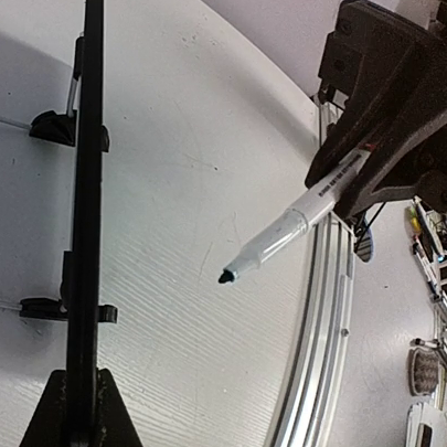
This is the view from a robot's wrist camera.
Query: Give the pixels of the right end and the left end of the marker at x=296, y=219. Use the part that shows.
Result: x=368, y=151 and x=219, y=281
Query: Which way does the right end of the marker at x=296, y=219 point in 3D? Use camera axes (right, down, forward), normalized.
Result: (0.74, -0.52, 0.43)
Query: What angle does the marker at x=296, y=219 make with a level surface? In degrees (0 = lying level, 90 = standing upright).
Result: 22 degrees
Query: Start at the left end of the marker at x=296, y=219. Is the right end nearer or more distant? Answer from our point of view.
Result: more distant
